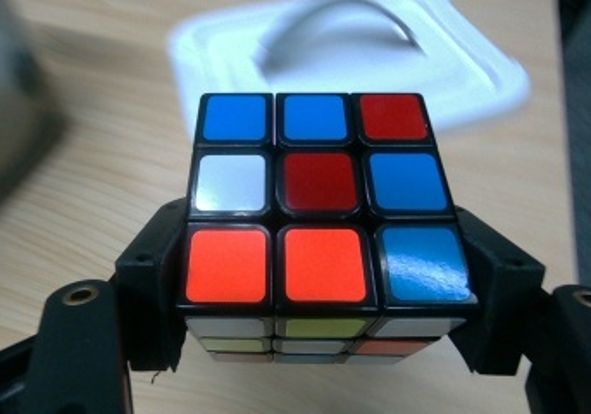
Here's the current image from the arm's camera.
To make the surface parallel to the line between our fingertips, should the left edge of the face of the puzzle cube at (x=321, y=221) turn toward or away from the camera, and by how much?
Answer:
turn it 1 deg toward the camera
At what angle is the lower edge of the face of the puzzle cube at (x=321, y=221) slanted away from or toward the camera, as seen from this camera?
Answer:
28 deg toward the camera
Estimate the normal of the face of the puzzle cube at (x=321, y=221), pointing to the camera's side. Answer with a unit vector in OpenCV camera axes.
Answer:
x=0.05, y=-0.50, z=-0.87
